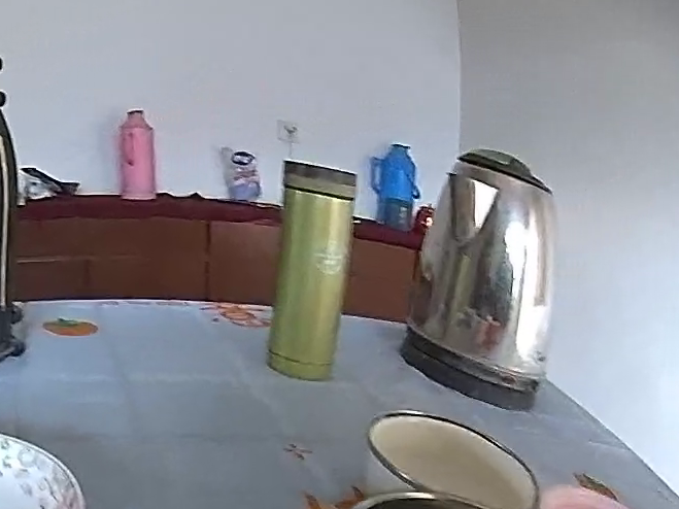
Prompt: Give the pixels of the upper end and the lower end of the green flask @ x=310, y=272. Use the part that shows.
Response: x=319, y=165 and x=295, y=379

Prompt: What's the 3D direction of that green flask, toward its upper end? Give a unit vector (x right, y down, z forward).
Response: [0.17, -0.98, -0.11]

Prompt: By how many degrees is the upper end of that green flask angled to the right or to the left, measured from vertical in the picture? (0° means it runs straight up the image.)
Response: To the right by 6 degrees

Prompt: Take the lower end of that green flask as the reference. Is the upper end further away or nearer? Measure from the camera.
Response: Nearer

